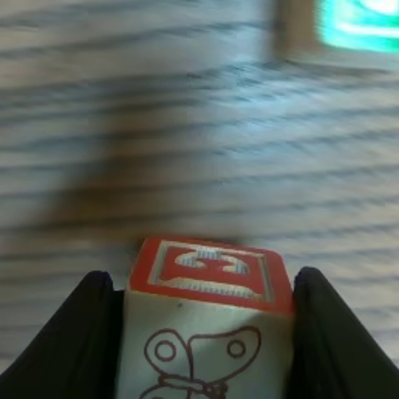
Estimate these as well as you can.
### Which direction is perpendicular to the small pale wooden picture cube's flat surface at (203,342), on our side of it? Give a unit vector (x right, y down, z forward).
(0.02, 0.13, -0.99)

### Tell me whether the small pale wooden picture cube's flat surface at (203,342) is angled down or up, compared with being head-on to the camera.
down

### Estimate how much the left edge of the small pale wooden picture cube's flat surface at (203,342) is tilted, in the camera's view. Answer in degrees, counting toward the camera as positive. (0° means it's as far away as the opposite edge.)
1

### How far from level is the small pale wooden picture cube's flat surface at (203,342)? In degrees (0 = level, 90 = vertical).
4°

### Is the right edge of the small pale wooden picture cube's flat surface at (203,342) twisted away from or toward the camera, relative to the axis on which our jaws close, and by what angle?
0°

